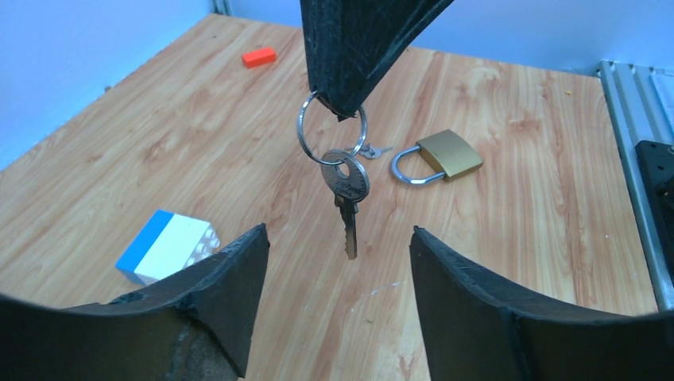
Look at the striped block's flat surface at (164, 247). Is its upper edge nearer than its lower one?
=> No.
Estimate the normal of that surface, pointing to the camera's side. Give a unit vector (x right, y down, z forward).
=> (0.00, -0.64, -0.77)
